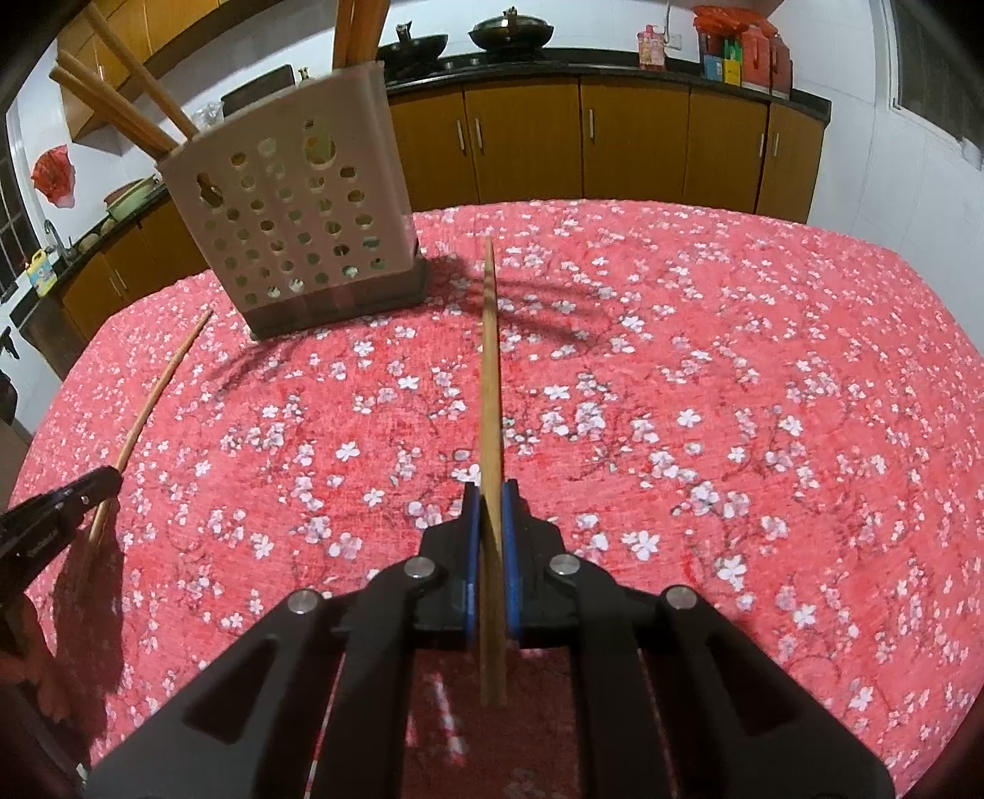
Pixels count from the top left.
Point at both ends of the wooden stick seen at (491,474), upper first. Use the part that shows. (489,238) and (494,706)
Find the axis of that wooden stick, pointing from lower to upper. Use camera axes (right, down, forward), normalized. [-0.01, -0.76, 0.65]
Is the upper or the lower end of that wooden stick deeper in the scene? The upper end
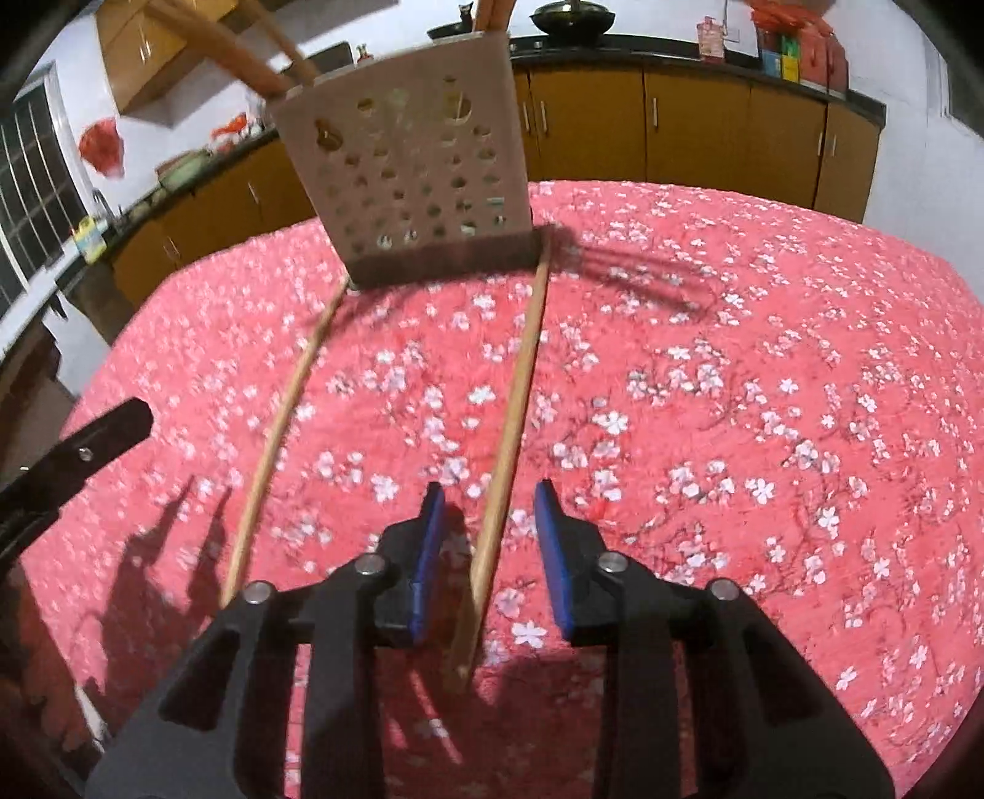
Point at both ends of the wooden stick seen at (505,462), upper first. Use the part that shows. (550,228) and (454,692)
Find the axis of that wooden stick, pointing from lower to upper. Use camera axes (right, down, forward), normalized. [0.20, -0.79, 0.58]
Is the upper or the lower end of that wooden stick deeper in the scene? The upper end
